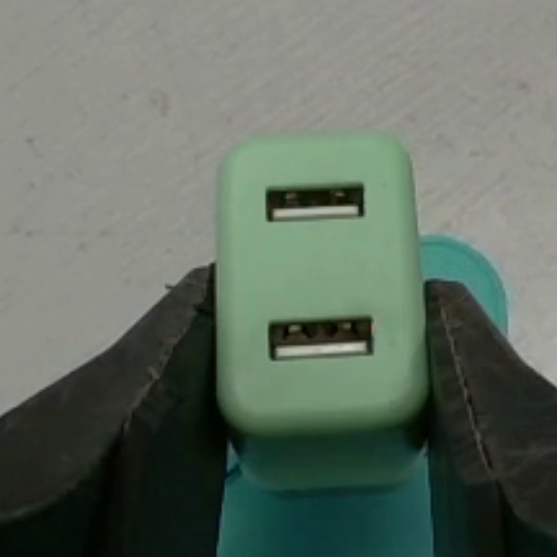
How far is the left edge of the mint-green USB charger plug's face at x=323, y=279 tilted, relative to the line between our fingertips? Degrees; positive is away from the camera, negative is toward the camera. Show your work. Normal (right, down, forward): x=-0.08, y=-0.37, z=-0.93
Line between the fingertips: x=1.00, y=0.01, z=-0.10
Result: -1
